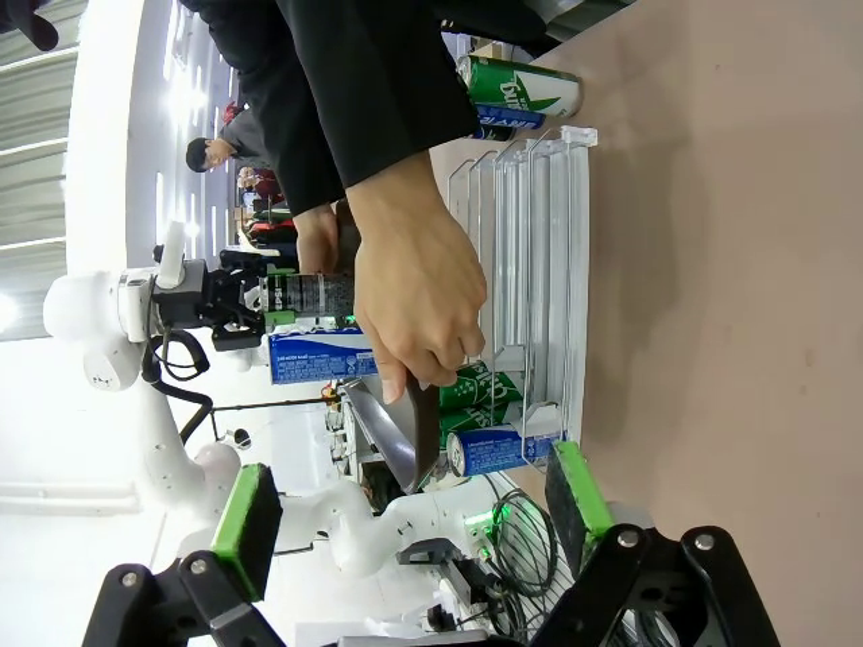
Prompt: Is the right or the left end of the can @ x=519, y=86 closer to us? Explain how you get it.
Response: Ends: right x=581, y=98; left x=456, y=77
Axis, left to right (right, down, forward): (0.96, -0.03, 0.28)
Result: The left end.

